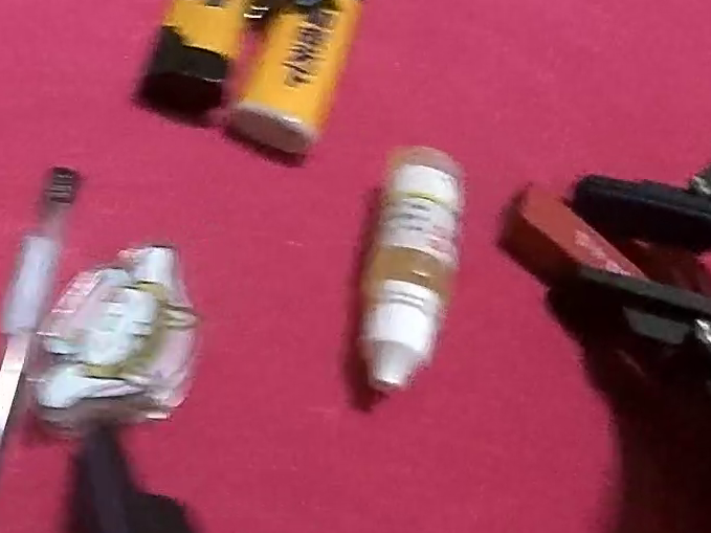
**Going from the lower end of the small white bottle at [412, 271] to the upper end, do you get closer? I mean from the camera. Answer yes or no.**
No.

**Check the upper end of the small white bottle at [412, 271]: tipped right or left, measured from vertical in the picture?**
Right.

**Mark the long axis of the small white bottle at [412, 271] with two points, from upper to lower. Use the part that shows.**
[429, 148] and [385, 392]

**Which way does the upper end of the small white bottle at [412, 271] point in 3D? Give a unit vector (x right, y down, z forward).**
[0.21, -0.86, 0.46]

